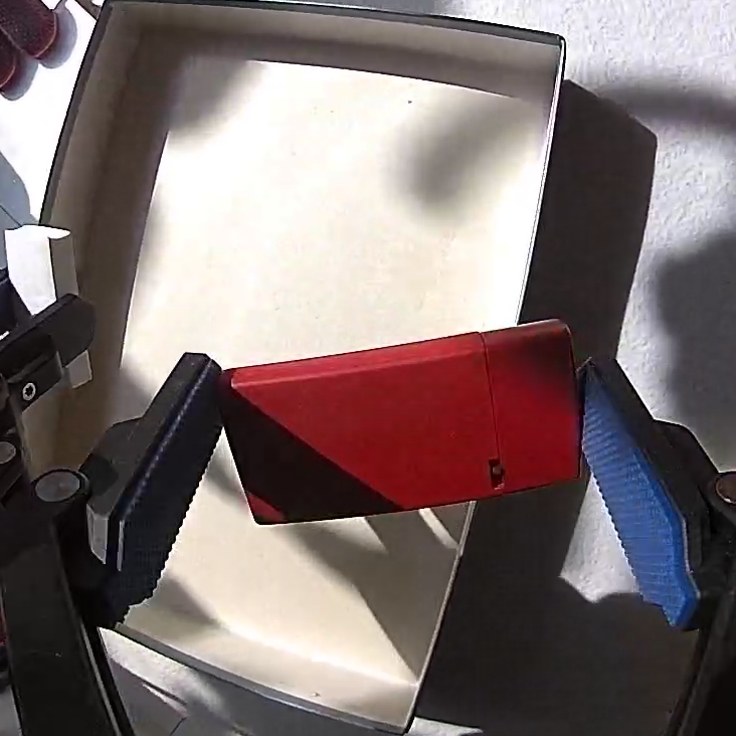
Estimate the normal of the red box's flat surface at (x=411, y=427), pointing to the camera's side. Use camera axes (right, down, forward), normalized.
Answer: [-0.05, 0.28, -0.96]
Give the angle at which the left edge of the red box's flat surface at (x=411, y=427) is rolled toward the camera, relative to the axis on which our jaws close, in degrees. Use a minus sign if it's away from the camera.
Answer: 0
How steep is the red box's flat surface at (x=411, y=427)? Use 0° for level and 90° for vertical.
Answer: 13 degrees
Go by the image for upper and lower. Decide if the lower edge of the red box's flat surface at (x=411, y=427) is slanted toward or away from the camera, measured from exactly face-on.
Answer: Away
